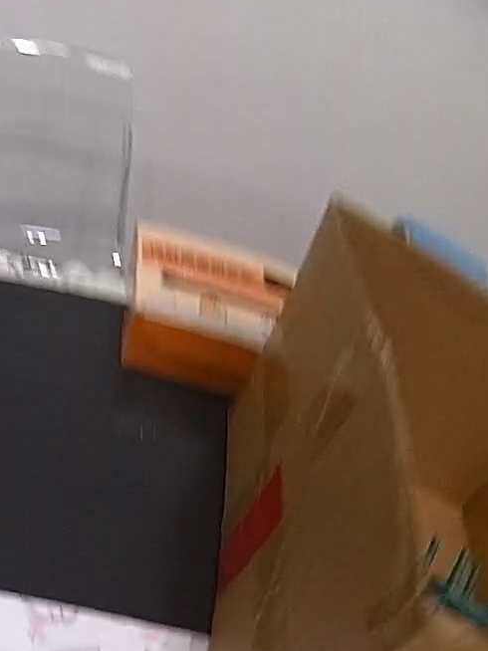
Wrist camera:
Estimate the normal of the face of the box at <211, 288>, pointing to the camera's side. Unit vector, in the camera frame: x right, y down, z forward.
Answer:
(0.35, -0.72, -0.60)
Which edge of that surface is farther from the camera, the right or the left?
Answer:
Right.
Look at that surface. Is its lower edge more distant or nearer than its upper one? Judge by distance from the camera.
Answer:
Nearer.
